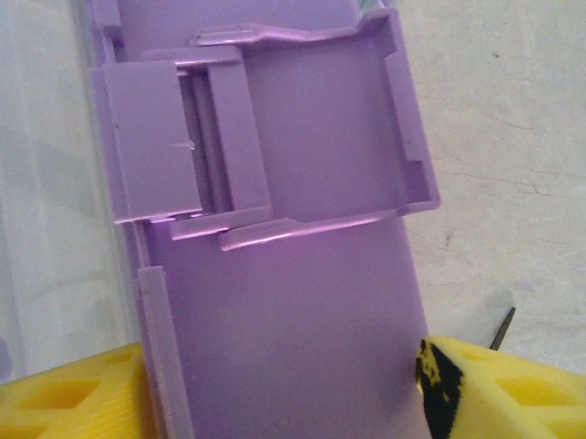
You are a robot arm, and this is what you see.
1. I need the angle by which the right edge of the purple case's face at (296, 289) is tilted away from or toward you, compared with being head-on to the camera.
16 degrees away
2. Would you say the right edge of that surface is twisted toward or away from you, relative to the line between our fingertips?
Away
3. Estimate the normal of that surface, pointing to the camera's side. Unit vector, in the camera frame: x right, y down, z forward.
x=0.27, y=-0.06, z=-0.96
